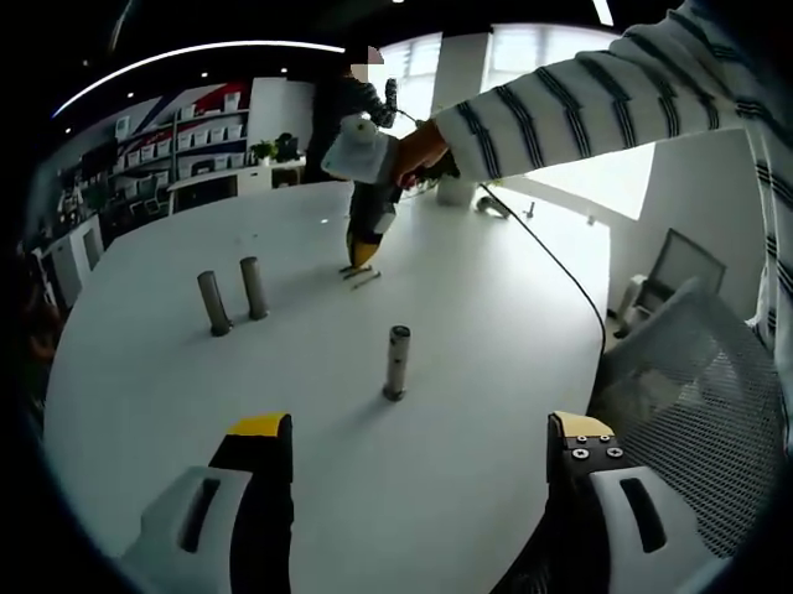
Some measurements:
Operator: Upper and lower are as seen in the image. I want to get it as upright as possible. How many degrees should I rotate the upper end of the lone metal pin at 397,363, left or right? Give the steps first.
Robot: Ends: upper 401,325; lower 393,401
Axis, lower to upper (right, down, forward): (0.08, -0.83, -0.54)
Up: (0.08, -0.84, -0.53)
Result: 0 degrees.
